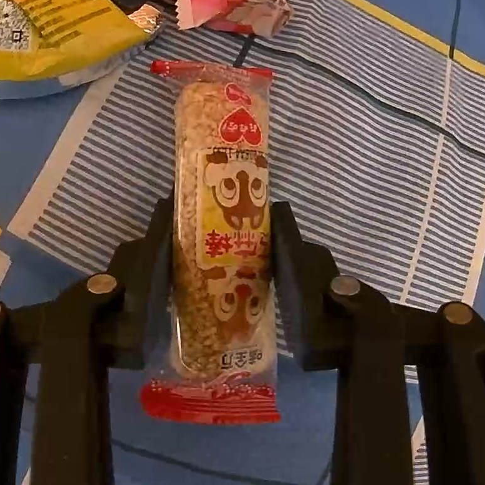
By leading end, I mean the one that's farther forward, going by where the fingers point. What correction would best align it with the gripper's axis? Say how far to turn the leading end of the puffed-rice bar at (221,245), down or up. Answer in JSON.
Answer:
{"turn": "down", "degrees": 55}
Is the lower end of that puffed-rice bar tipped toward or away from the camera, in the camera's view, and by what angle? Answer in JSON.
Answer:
{"direction": "none", "degrees": 0}
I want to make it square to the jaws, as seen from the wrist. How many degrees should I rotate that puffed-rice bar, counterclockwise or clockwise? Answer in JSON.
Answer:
{"turn": "none", "degrees": 0}
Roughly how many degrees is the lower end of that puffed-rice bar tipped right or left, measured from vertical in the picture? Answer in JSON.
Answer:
{"direction": "none", "degrees": 0}
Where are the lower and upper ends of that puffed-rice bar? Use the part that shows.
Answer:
(220,424) and (222,62)
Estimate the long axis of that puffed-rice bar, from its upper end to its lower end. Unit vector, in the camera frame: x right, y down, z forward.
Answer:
x=0.00, y=1.00, z=0.00
